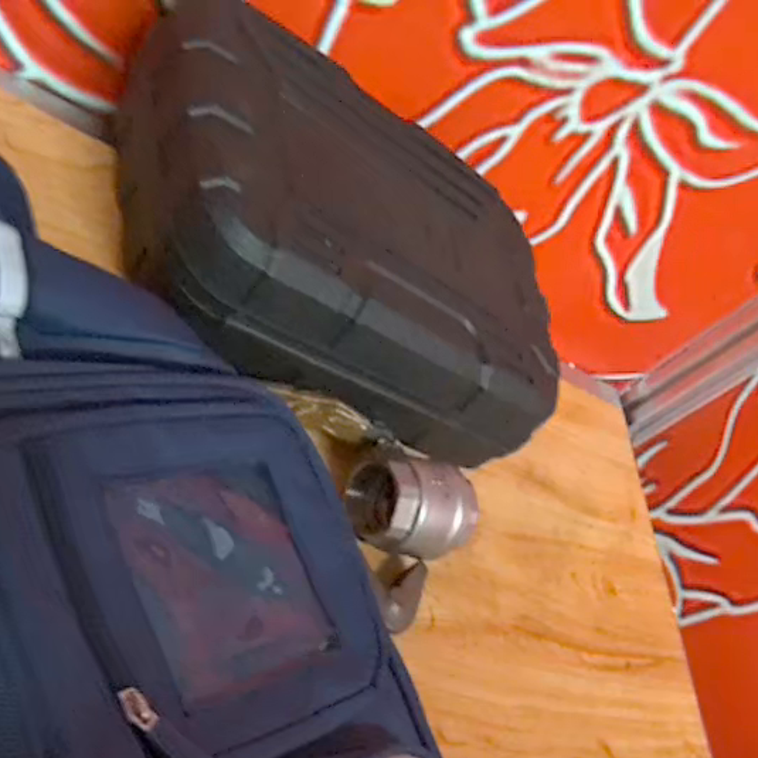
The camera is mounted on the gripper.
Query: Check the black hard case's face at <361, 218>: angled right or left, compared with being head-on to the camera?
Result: right
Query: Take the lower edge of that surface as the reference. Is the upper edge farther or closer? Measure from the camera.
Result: farther
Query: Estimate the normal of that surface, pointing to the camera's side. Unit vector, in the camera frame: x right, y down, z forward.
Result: (0.69, -0.51, -0.52)
